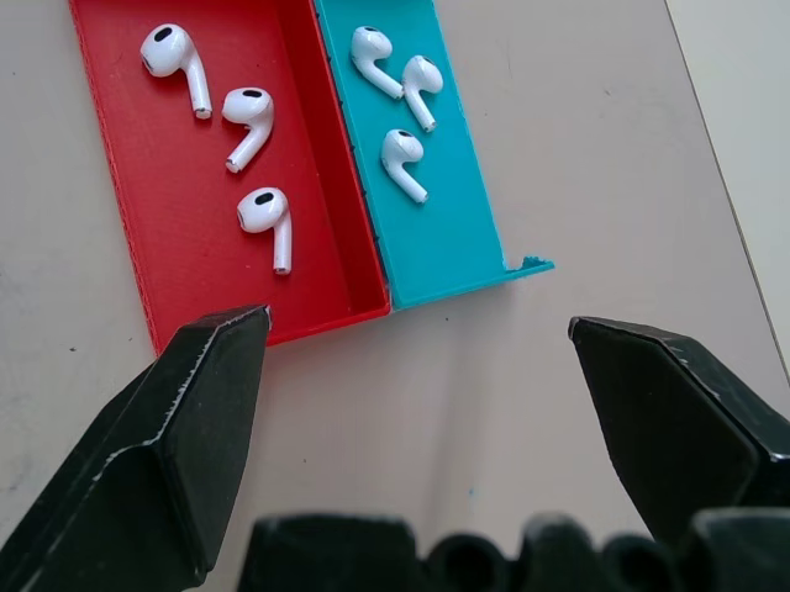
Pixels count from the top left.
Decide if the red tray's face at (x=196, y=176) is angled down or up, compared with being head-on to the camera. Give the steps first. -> Normal (right, down, forward): [0.43, -0.15, -0.89]
Result: up
